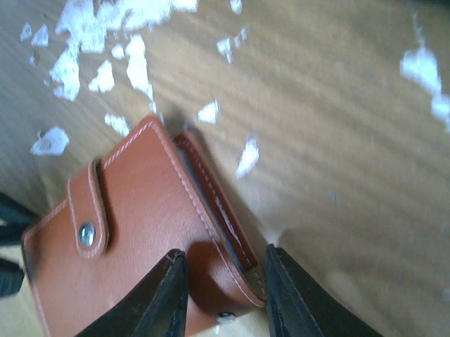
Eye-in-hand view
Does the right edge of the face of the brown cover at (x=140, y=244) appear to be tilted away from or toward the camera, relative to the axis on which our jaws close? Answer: toward
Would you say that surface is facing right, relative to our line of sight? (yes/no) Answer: no
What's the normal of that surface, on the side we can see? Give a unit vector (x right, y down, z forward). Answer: x=-0.44, y=-0.08, z=-0.89
